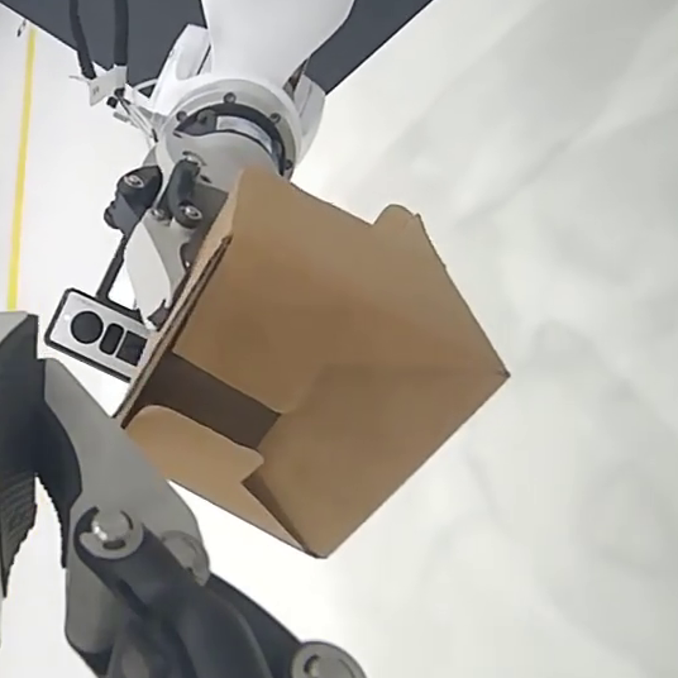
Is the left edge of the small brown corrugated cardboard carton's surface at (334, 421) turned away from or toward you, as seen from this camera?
toward me

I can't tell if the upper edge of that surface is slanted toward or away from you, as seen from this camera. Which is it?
toward me

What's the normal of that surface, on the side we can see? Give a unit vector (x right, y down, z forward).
(0.17, 0.33, -0.93)

